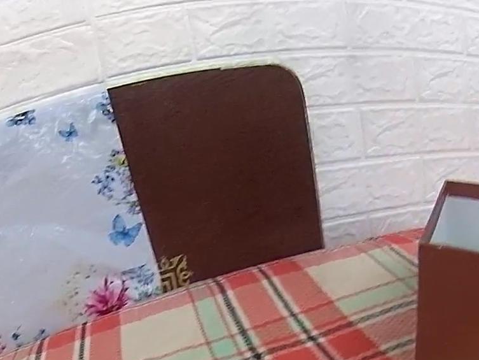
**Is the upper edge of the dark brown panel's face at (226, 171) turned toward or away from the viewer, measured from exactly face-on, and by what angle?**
Toward the viewer by 4 deg

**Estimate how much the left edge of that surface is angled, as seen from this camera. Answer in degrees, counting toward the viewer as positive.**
16

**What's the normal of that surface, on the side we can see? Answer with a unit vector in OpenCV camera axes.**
[0.29, 0.08, -0.95]

